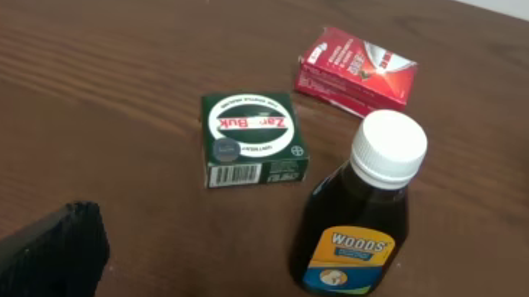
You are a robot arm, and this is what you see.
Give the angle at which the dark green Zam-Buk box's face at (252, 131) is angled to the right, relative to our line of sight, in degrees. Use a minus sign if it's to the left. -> 10
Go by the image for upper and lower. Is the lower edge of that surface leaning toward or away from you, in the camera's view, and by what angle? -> 41° toward
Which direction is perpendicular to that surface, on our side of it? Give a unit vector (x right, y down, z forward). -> (0.15, -0.63, -0.77)
